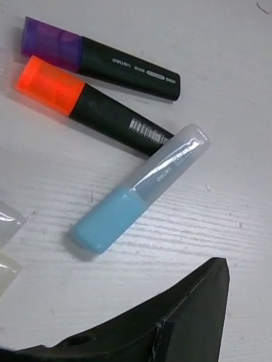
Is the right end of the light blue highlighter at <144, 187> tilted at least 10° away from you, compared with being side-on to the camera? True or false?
True
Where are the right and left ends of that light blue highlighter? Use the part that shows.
<203, 132> and <80, 246>
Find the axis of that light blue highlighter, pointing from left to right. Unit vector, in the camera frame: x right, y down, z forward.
(0.67, -0.64, 0.36)
